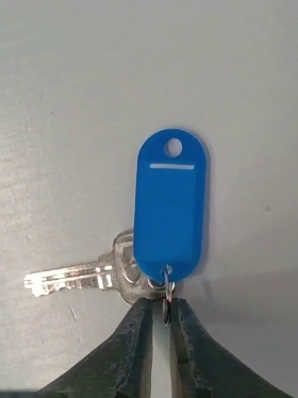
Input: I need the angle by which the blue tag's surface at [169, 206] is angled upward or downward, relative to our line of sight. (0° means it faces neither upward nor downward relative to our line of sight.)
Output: up by 3°
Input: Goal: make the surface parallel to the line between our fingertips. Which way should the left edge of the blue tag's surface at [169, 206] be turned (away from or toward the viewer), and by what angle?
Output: turn it toward the viewer by 9°
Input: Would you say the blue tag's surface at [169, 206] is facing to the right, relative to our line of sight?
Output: no
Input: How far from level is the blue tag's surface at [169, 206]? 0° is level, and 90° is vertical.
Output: 2°
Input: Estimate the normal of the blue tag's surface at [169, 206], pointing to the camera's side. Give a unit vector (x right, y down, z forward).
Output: (-0.19, -0.07, -0.98)
